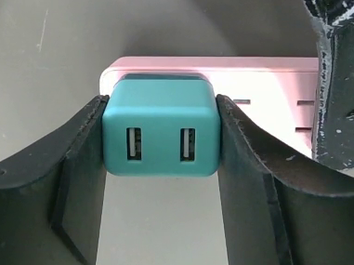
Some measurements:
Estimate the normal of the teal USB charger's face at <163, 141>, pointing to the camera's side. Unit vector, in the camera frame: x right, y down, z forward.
(0.00, 0.41, -0.91)

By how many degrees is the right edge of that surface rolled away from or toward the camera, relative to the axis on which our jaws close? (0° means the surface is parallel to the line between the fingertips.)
Toward by 1 degree.

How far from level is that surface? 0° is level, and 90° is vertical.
7 degrees.

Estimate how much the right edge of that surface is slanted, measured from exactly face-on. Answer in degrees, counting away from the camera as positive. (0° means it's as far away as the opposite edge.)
-2

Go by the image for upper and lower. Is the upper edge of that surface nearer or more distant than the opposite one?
Nearer.

